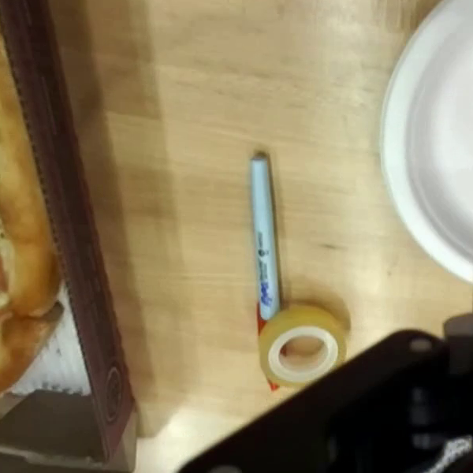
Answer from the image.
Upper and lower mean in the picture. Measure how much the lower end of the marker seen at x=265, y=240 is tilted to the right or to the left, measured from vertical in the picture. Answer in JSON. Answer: {"direction": "right", "degrees": 4}
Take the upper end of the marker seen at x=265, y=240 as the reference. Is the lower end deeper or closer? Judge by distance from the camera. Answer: Deeper.
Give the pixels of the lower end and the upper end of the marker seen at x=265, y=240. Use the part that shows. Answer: x=271, y=326 and x=259, y=154
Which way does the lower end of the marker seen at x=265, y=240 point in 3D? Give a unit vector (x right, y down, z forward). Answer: x=0.08, y=0.90, z=0.42
